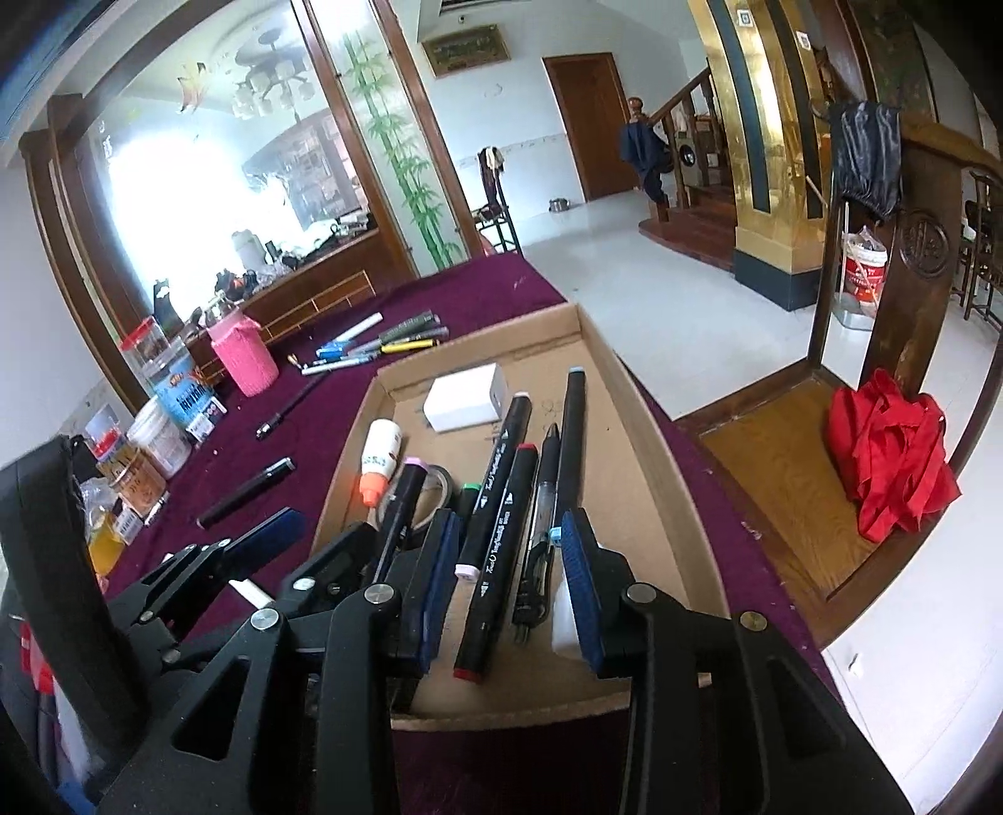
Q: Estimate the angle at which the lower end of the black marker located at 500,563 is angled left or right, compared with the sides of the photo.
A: Left by 15°
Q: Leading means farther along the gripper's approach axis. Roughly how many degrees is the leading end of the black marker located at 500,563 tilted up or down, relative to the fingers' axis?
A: Up by 33°
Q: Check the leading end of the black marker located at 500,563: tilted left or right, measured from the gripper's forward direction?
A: Right
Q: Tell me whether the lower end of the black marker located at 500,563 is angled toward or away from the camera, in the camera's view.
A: Toward
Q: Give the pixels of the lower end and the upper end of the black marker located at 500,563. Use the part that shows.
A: 466,680 and 531,444
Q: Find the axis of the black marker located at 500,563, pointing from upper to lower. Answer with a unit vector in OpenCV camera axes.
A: x=-0.24, y=0.69, z=-0.69
